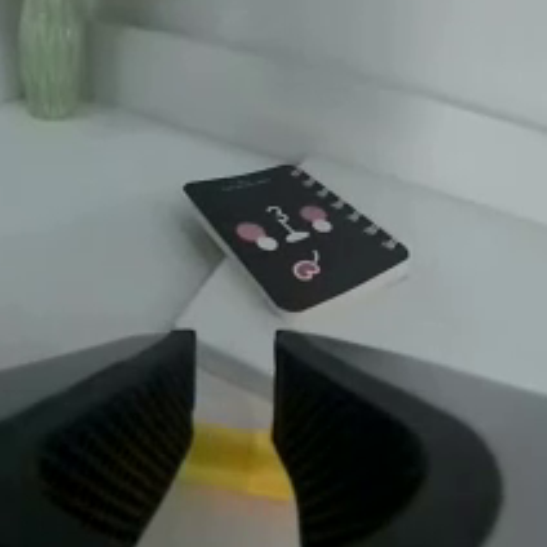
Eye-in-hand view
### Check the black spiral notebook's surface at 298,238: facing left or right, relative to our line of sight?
right

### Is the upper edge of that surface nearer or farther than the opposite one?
farther

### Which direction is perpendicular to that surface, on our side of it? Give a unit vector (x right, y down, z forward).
(0.15, -0.72, -0.68)

